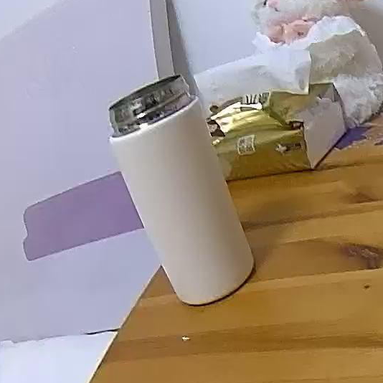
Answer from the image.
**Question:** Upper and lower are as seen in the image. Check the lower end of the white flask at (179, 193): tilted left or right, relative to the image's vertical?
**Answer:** right

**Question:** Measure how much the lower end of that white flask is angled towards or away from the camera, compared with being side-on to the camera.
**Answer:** away by 21 degrees

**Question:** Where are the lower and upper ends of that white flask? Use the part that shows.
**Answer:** (221, 299) and (145, 85)

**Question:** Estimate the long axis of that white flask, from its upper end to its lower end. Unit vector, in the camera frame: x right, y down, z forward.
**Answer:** x=0.35, y=0.87, z=0.34

